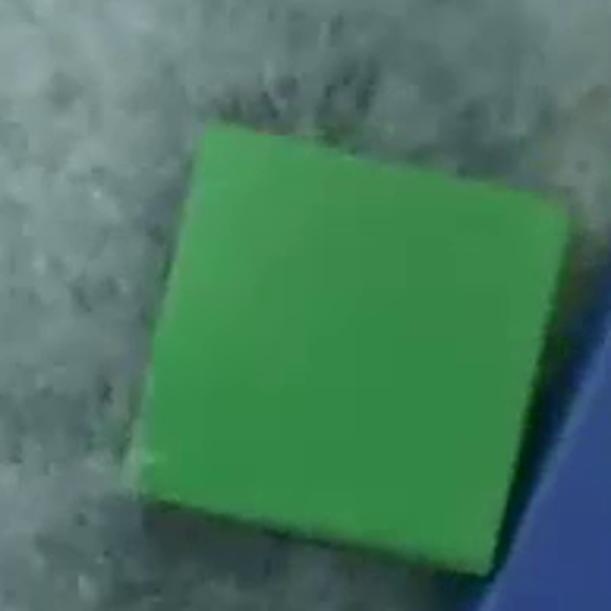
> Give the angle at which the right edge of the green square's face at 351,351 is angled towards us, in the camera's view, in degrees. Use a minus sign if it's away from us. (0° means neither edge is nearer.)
-9
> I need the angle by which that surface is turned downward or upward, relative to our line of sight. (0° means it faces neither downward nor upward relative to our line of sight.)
6° upward
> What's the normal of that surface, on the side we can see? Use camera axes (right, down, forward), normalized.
(0.13, -0.14, -0.98)
